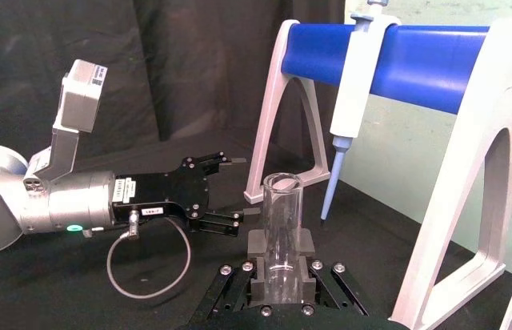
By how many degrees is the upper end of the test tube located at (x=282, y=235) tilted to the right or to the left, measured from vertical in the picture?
To the left by 1°
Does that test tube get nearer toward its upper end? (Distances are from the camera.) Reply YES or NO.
YES
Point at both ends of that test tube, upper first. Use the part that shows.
(x=280, y=173) and (x=283, y=303)
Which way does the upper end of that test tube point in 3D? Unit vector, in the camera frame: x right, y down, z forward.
[-0.03, -0.96, -0.28]
